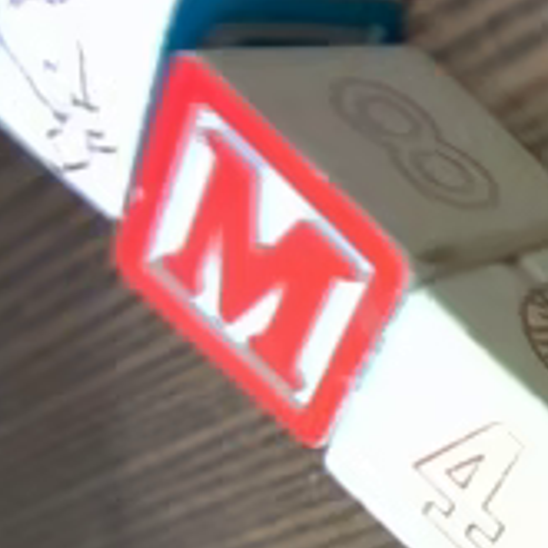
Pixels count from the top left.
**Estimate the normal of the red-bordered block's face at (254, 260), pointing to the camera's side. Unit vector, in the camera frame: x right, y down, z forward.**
(-0.73, 0.23, -0.64)

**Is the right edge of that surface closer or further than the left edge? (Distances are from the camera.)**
closer

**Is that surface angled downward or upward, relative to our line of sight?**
downward

